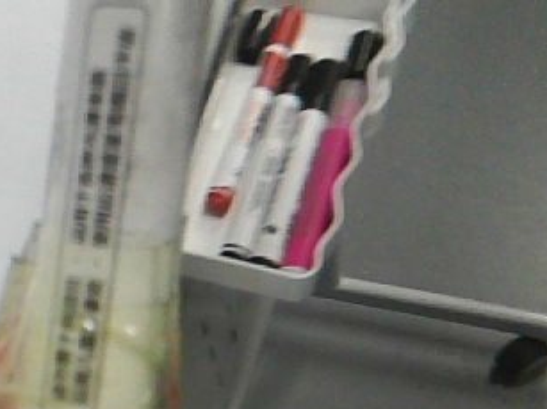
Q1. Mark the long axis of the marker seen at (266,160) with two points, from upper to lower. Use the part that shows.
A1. (303,55) and (232,257)

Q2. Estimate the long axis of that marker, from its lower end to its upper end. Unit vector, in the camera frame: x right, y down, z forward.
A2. [0.25, -0.79, 0.56]

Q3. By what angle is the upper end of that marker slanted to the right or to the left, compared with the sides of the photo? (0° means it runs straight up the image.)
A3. to the right by 19 degrees

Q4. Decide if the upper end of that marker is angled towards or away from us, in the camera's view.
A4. away from us

